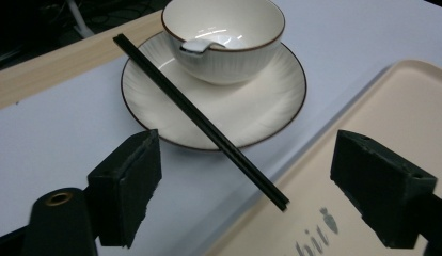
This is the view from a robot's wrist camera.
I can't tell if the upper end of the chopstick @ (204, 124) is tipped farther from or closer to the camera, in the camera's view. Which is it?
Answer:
Farther
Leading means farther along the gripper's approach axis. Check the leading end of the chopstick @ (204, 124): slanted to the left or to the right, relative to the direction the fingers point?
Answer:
Left
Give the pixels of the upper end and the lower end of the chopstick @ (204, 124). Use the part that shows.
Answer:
(116, 35) and (286, 207)
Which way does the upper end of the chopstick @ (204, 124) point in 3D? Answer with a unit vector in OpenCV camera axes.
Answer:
[-0.66, -0.64, 0.39]
